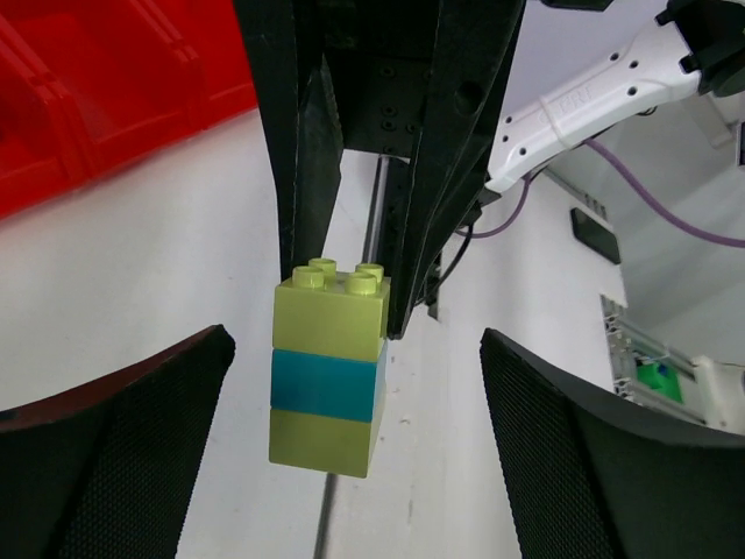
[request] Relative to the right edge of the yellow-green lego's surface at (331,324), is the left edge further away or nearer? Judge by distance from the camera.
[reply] further away
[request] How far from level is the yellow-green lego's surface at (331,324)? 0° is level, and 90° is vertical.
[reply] 57 degrees
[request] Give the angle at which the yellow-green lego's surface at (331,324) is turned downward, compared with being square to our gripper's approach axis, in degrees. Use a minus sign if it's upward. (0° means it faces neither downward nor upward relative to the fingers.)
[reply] -39
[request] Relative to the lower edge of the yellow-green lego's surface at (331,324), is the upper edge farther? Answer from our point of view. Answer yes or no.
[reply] no
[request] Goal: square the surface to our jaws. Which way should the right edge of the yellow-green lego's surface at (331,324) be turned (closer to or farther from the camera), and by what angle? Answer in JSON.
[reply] {"turn": "farther", "degrees": 11}
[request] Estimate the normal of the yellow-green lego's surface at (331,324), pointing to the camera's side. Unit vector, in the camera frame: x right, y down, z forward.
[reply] x=-0.19, y=0.18, z=-0.96
